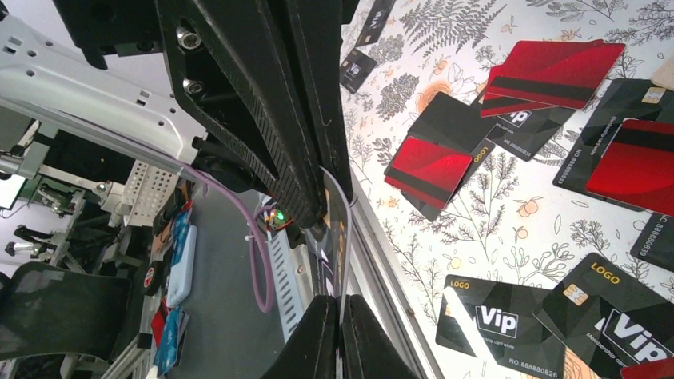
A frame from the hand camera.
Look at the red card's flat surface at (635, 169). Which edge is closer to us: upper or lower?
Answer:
The lower edge.
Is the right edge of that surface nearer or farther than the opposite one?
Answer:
Nearer.
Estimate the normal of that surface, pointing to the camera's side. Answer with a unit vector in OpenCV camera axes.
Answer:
x=-0.72, y=-0.37, z=-0.59
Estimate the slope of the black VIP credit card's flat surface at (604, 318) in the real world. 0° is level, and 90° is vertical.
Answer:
1 deg.
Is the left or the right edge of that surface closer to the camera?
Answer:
The right edge.
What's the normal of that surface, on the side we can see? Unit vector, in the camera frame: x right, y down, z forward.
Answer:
x=-0.71, y=-0.36, z=-0.60
